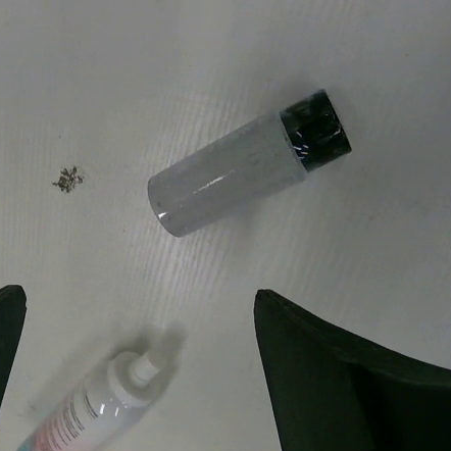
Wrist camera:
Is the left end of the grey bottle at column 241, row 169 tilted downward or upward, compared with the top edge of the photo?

Down.

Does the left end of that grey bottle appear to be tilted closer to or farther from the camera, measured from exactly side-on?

Farther.

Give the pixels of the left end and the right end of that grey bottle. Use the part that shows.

column 154, row 213 and column 339, row 119

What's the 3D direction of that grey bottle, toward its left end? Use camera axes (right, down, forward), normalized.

(-0.88, 0.39, 0.28)

